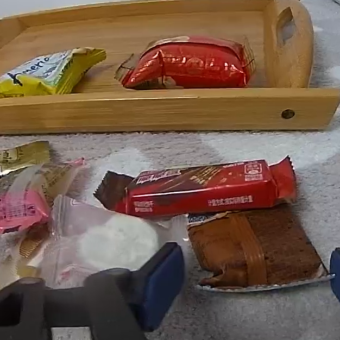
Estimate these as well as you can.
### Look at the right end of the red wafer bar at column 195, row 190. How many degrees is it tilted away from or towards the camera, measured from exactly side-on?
9 deg towards the camera

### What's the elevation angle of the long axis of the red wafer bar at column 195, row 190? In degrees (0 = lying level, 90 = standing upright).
4 deg

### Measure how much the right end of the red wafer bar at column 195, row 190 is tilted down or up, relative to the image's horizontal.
6 deg up

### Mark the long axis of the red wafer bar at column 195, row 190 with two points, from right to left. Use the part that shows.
column 295, row 180 and column 95, row 199

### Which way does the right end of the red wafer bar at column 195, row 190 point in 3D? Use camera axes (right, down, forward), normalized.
(0.97, -0.10, -0.21)

